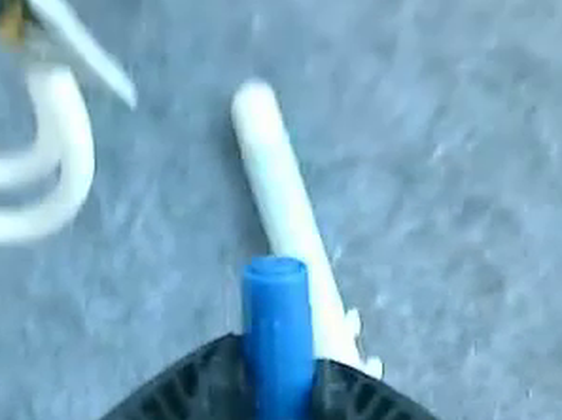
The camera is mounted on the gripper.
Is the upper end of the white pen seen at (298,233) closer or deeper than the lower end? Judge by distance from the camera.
deeper
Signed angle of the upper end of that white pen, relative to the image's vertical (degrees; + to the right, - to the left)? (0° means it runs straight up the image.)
-22
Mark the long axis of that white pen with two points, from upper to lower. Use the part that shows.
(238,84) and (358,382)
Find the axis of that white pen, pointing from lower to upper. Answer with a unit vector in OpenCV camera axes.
[-0.37, -0.91, 0.20]
